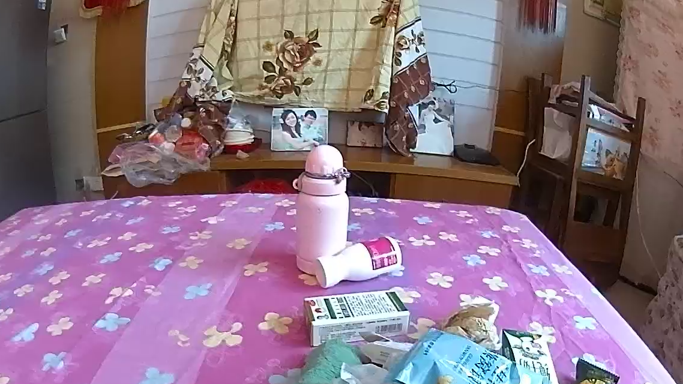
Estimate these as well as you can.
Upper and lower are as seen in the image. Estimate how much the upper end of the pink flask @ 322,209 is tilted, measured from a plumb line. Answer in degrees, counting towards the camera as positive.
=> -6
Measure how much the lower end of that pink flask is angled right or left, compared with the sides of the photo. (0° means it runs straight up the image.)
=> Left by 4°
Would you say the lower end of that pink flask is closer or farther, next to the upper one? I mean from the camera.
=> Farther
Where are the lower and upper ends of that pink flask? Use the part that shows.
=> 318,274 and 326,145
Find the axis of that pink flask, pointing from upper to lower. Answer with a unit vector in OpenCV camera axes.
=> x=-0.07, y=0.98, z=0.16
